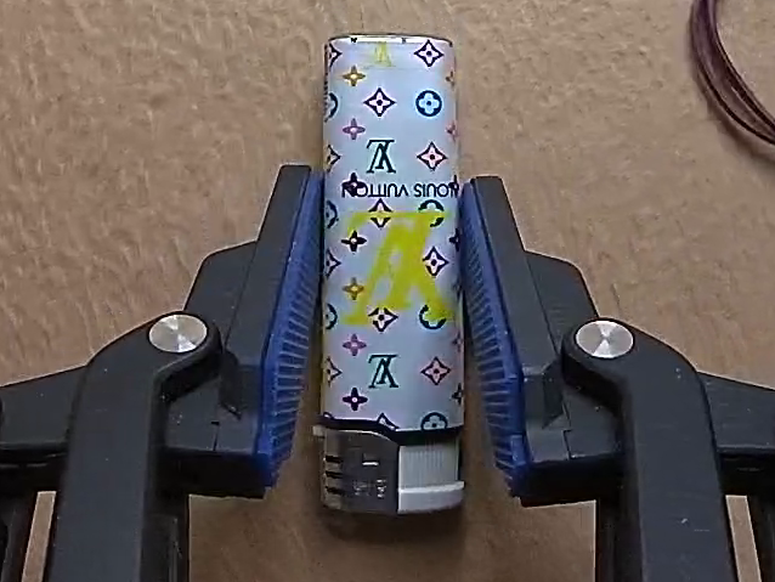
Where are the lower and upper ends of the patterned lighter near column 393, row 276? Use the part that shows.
column 394, row 515 and column 391, row 34
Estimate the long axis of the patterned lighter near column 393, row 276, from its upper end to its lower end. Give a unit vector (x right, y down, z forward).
[0.00, 1.00, -0.03]
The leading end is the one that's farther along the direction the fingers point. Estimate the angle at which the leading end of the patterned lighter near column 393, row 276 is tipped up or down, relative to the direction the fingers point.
Up by 50 degrees
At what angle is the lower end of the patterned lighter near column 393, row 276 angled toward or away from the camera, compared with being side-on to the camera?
Toward the camera by 3 degrees
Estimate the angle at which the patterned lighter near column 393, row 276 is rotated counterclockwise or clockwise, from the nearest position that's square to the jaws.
0 degrees
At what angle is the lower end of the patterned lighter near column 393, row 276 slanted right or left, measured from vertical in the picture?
0 degrees
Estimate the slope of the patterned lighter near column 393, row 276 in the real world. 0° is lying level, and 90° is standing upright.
2 degrees
